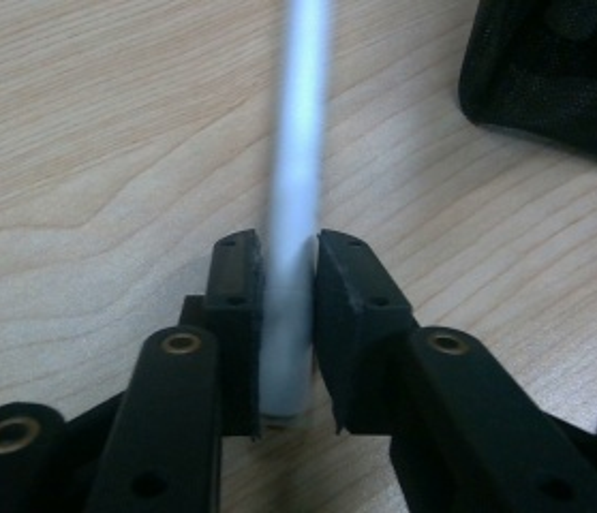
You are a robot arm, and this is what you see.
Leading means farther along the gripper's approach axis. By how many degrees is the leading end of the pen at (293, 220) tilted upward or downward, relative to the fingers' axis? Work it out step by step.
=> Ends: upper (308, 0); lower (279, 426)
Axis, lower to upper (right, down, forward): (0.06, -0.95, 0.30)
Fingers: (-0.11, -0.30, 0.95)
Result: up by 55 degrees
